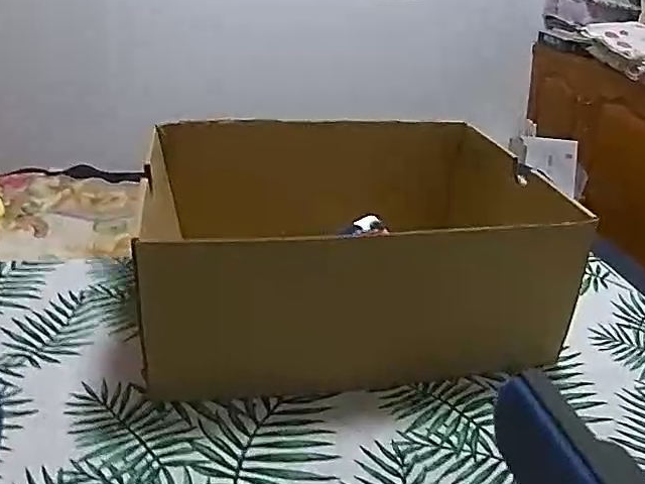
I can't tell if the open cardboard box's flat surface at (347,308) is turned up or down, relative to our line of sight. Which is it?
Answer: Down.
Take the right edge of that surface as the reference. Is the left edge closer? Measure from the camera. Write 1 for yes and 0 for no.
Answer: 1
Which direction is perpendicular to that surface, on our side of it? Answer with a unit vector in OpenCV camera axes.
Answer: [0.20, 0.49, -0.85]
